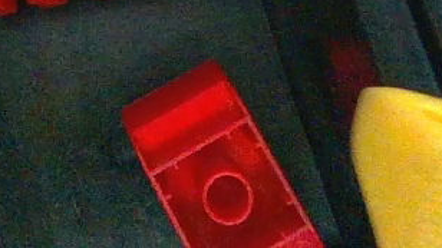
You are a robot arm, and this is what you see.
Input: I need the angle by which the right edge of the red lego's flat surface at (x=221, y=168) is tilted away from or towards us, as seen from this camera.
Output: 4 degrees away
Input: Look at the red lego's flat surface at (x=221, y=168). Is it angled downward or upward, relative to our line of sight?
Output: down
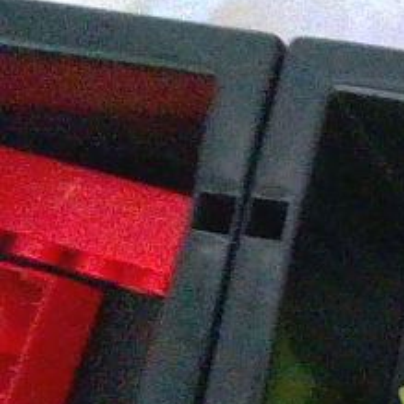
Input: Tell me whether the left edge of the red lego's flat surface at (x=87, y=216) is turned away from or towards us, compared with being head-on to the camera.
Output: away
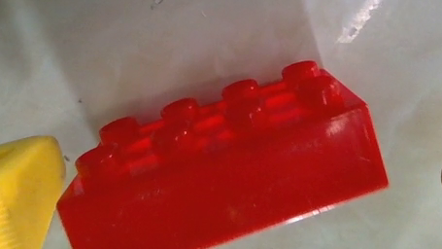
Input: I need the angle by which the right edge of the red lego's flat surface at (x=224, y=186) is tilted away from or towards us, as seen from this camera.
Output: 2 degrees away
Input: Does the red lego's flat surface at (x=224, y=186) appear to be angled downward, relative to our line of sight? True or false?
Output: true
